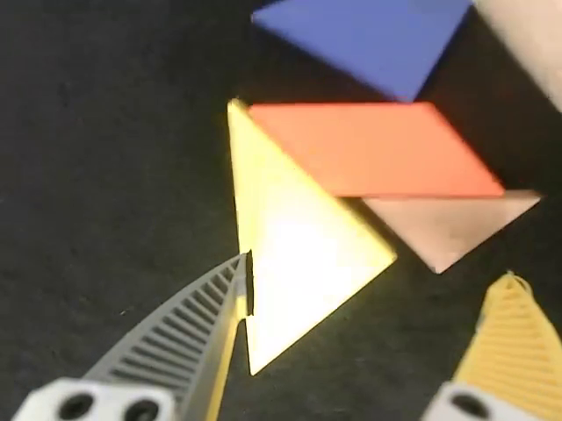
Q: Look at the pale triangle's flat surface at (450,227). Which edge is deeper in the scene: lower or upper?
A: lower
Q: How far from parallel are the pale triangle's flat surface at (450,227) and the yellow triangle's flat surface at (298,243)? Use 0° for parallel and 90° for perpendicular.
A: 13°
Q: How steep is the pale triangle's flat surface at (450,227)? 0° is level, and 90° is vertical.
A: 6°
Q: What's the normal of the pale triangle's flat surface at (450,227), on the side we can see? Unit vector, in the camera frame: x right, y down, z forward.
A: [-0.15, 0.44, -0.89]
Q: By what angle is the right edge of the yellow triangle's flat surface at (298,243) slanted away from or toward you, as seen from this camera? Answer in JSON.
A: {"direction": "away", "degrees": 3}
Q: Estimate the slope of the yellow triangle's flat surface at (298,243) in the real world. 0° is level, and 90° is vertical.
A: 8°
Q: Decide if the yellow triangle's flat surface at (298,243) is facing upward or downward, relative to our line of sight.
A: down
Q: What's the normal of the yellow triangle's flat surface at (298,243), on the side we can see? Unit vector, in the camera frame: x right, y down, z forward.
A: [0.01, 0.28, -0.96]
